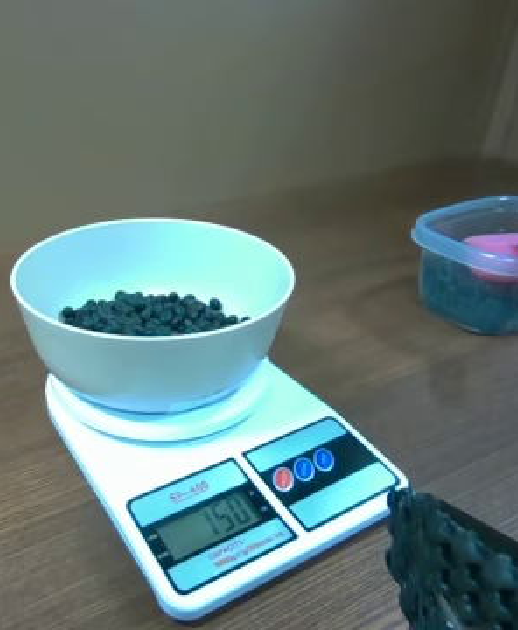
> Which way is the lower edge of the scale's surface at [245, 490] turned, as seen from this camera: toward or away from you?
Toward.
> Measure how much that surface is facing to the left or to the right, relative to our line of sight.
11 deg right.
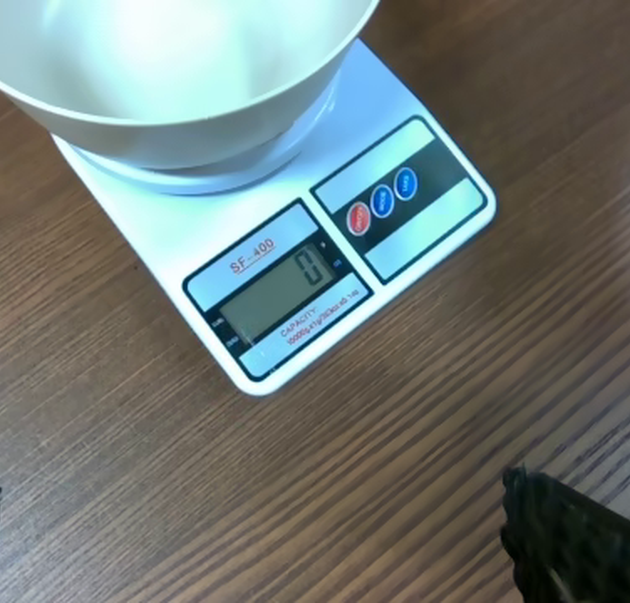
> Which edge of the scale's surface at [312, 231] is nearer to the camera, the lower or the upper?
Lower.
